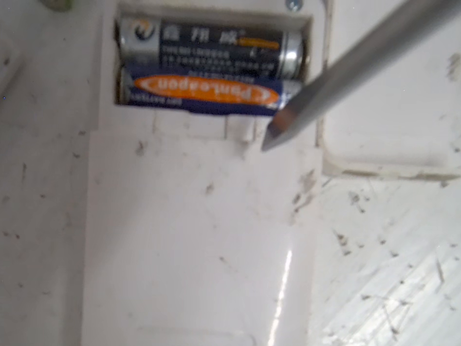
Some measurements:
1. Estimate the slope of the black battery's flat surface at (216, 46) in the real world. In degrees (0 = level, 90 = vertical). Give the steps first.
Normal (right, down, forward): (0.11, -0.19, -0.98)
Up: (0.05, -0.23, -0.97)
Result: 4 degrees
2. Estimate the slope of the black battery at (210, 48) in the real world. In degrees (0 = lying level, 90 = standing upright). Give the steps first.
Ends: right (303, 59); left (118, 38)
Axis, left to right (right, down, forward): (0.99, 0.13, 0.09)
Up: (0.05, -0.23, -0.97)
Result: 4 degrees
